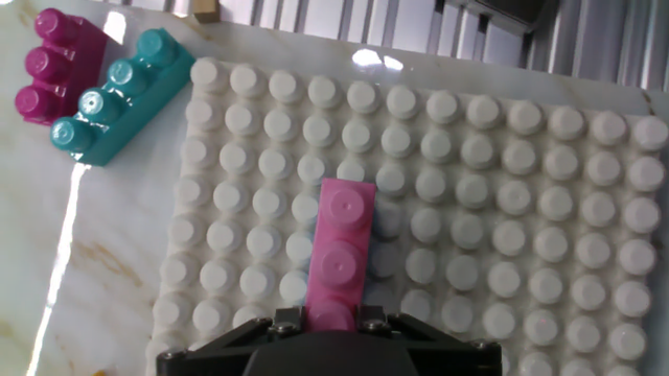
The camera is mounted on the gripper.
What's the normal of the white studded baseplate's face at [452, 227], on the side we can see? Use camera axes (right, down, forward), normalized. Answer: x=-0.06, y=-0.06, z=-1.00
